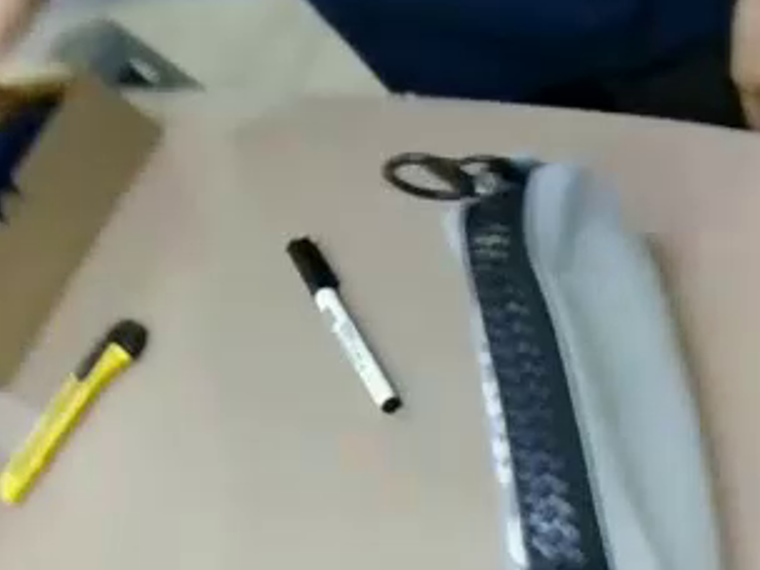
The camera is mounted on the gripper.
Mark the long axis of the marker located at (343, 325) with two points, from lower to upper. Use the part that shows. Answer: (389, 413) and (296, 238)
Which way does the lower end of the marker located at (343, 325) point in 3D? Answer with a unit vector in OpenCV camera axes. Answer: (0.37, 0.62, -0.69)
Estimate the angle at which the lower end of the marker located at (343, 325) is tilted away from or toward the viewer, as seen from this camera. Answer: 43 deg toward the viewer.
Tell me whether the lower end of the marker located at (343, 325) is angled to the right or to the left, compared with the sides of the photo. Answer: To the right.
